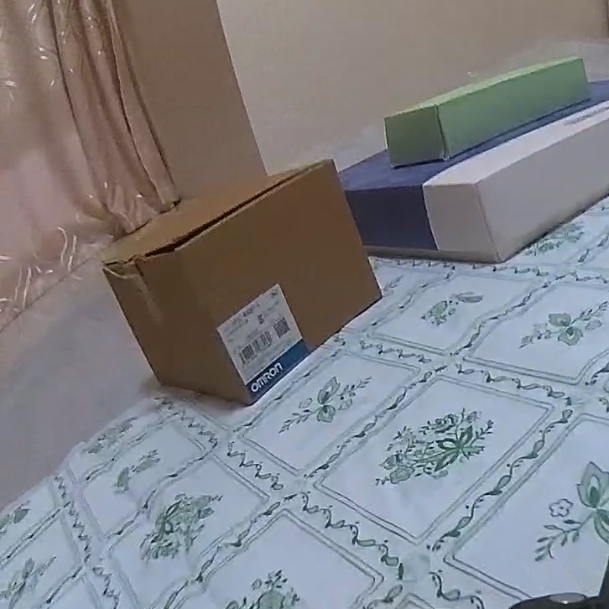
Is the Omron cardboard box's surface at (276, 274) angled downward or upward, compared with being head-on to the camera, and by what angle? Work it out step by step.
Normal (right, down, forward): [0.54, 0.03, -0.84]
Result: 0°
